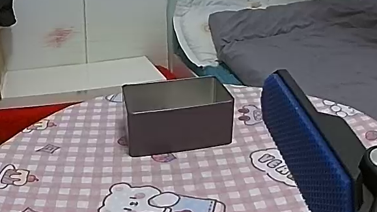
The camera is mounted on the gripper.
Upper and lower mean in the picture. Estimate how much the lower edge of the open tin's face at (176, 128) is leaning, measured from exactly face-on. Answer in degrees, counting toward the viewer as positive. -29
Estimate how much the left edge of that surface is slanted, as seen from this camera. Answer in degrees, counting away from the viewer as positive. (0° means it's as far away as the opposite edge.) -14
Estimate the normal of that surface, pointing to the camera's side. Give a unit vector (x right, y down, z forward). x=0.24, y=0.43, z=-0.87
